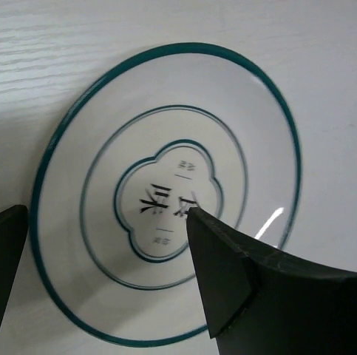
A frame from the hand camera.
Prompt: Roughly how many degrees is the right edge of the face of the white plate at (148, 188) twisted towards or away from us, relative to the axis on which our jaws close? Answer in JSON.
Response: {"direction": "away", "degrees": 21}

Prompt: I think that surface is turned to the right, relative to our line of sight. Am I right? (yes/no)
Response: yes

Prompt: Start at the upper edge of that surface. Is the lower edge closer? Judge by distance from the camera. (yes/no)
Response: no

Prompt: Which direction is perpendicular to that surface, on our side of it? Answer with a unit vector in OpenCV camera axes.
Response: (0.54, 0.21, -0.81)

